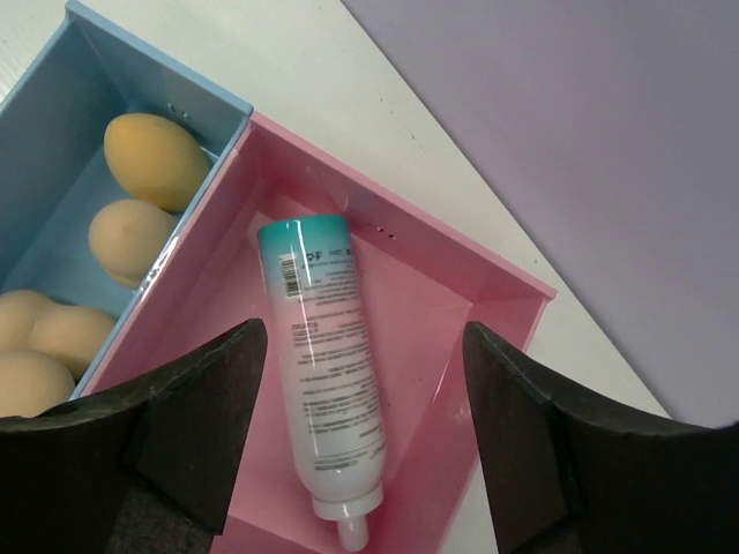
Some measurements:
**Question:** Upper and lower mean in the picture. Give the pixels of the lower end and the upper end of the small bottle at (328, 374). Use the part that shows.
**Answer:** (358, 551) and (302, 217)

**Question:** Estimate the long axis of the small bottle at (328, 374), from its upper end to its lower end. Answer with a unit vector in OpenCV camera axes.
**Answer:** x=0.17, y=0.99, z=-0.03

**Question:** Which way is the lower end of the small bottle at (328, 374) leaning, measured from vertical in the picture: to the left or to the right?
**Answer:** Right

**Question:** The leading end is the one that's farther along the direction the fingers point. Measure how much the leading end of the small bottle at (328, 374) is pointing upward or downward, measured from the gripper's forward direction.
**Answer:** Up by 38 degrees

